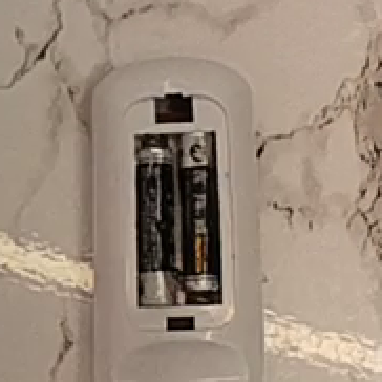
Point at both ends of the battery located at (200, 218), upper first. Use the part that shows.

(197, 132) and (202, 303)

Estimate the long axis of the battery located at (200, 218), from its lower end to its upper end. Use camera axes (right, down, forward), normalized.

(-0.04, -0.98, 0.17)

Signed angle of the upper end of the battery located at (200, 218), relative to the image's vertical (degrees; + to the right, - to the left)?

-2

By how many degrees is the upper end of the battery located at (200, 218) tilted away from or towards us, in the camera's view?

8 deg away from us

